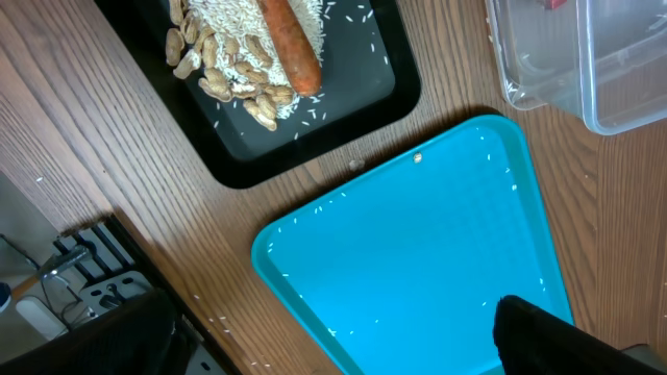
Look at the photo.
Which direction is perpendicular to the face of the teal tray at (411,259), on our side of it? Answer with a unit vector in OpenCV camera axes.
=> (0.11, 0.44, -0.89)
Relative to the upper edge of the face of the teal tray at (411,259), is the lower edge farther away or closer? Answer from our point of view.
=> farther away
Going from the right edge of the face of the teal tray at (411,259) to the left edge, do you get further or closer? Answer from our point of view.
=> closer
